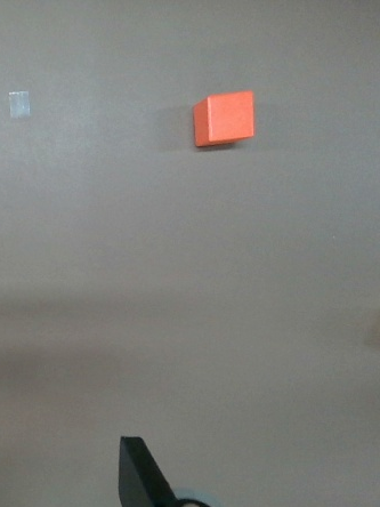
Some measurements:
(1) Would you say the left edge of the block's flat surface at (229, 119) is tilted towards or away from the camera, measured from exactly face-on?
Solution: towards the camera
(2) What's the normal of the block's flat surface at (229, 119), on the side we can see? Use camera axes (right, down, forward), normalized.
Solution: x=0.30, y=0.17, z=-0.94
